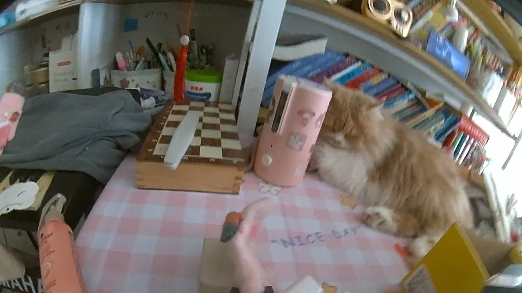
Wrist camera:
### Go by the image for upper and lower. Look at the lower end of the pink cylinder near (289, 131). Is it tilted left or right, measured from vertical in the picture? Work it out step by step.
Ends: lower (275, 184); upper (304, 78)
Result: left

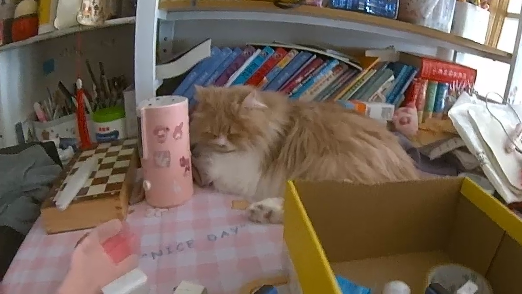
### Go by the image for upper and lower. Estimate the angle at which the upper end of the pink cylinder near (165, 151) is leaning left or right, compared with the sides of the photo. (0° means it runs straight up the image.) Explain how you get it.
Ends: upper (163, 96); lower (171, 207)
Result: 4° left

